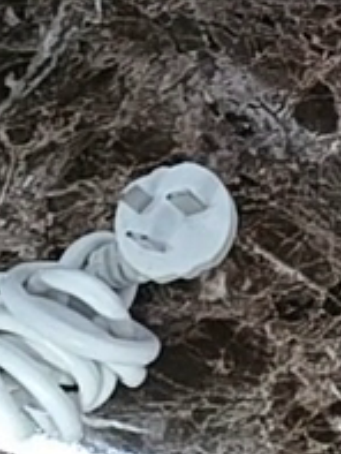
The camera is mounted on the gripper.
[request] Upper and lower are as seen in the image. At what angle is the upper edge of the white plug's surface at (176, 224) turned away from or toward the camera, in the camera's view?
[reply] Away by 14°.
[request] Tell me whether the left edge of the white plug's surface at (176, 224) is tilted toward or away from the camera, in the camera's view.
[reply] Away.
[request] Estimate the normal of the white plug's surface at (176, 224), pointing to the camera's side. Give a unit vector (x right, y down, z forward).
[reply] [-0.31, -0.22, -0.93]
